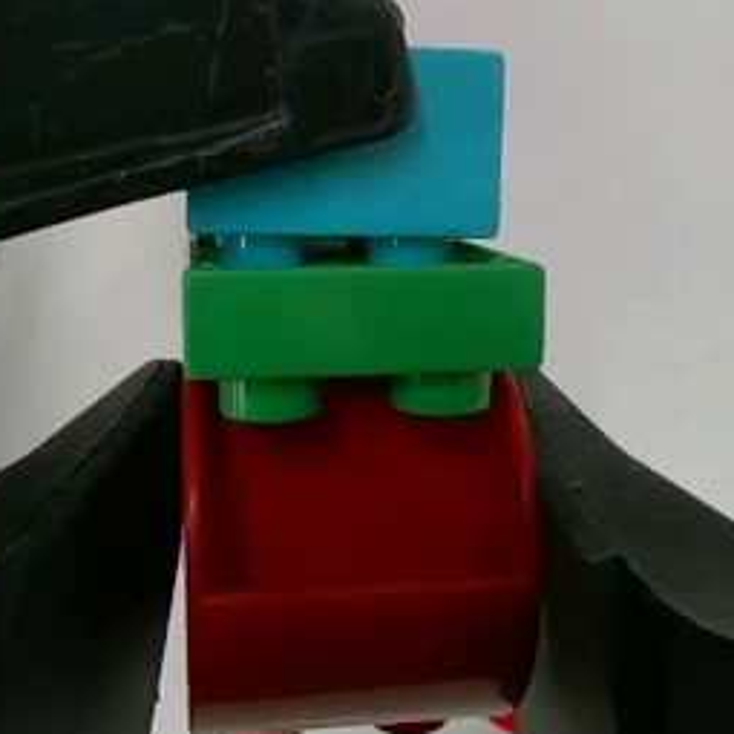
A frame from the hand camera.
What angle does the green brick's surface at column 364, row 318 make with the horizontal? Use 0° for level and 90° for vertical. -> 48 degrees.
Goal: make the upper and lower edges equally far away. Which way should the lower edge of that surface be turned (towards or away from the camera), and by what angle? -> Turn it towards the camera by 4 degrees.
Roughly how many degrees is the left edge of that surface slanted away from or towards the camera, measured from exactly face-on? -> Towards the camera by 9 degrees.
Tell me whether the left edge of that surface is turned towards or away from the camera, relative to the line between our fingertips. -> Towards the camera.
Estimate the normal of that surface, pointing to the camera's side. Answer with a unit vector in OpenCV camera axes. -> (0.15, 0.12, -0.98)
